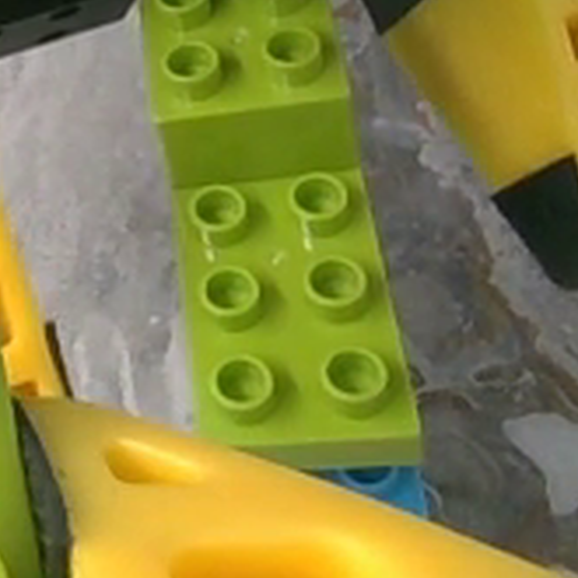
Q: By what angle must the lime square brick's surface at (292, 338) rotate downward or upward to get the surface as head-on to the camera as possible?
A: Turn it down by 27°
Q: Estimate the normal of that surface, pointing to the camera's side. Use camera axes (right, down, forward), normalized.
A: x=-0.11, y=-0.48, z=-0.87
